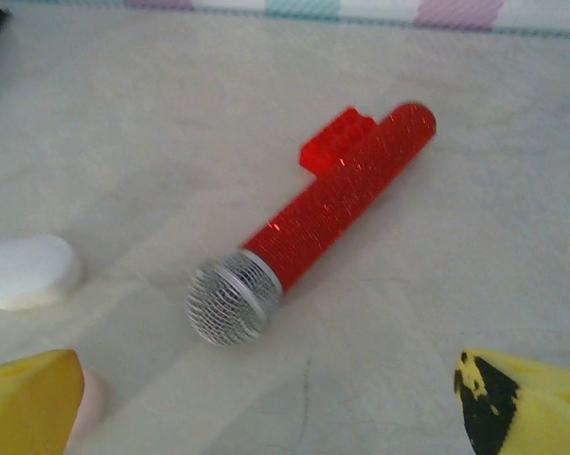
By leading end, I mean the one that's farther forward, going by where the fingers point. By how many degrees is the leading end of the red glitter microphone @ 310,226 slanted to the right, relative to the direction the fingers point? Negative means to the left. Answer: 44
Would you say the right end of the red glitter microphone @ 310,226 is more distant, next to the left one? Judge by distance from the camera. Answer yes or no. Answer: Yes
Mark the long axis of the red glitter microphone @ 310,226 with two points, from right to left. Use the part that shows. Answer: 428,109 and 200,335
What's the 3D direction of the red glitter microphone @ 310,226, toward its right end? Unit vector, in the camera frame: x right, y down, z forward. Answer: x=0.63, y=-0.59, z=0.50
